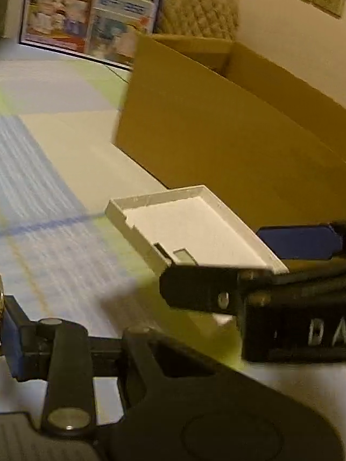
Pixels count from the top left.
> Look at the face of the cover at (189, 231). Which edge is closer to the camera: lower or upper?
lower
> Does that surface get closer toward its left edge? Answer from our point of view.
yes
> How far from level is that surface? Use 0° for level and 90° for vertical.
5 deg
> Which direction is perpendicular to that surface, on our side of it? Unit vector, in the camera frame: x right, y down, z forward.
(0.48, -0.70, -0.52)
